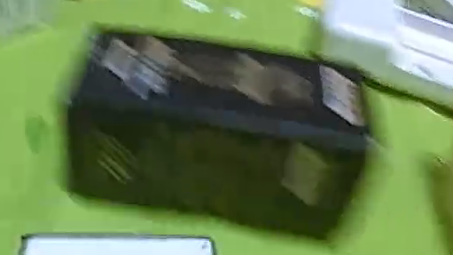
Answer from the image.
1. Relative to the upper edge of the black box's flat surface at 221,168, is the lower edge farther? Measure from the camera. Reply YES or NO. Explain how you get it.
Normal (right, down, forward): x=-0.09, y=0.60, z=-0.79
Result: YES
